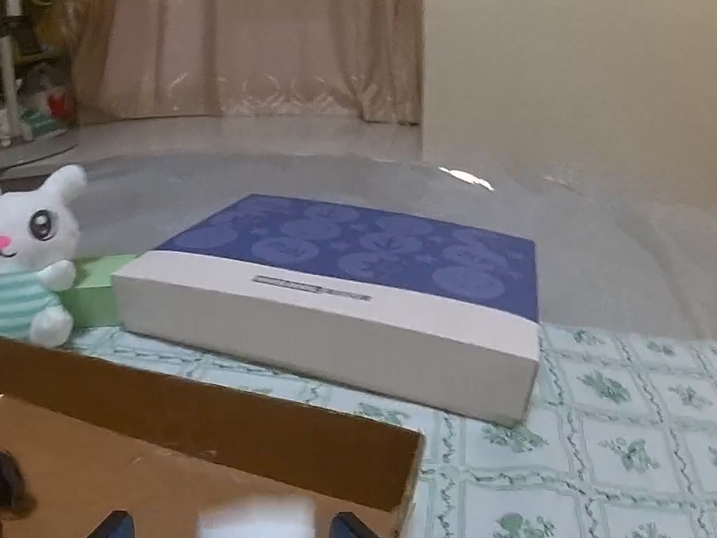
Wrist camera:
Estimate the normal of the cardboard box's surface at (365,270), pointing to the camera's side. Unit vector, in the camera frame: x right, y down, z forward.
(0.05, -0.92, -0.39)
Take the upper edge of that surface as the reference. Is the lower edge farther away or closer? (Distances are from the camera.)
Closer.
